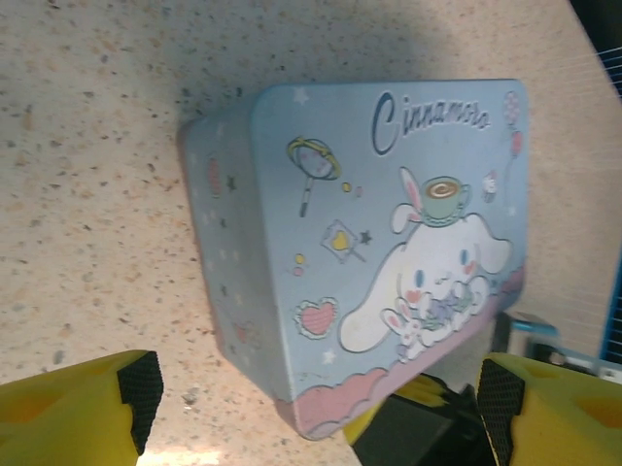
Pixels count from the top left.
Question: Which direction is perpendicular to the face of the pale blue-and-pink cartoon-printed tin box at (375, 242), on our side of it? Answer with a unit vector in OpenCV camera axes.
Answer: (0.58, 0.11, -0.81)

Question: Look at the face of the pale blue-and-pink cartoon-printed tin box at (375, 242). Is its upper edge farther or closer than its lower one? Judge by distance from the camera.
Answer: closer

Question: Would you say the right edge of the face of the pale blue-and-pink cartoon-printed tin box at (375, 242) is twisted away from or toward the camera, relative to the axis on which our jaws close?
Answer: away from the camera

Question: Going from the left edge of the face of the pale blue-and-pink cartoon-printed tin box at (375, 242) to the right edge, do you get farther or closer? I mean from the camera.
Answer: farther

